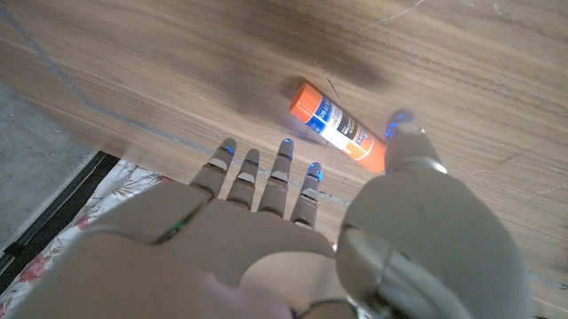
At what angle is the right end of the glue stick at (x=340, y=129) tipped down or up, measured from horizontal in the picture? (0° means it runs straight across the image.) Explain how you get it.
Ends: right (x=386, y=166); left (x=295, y=94)
Result: Down by 38 degrees
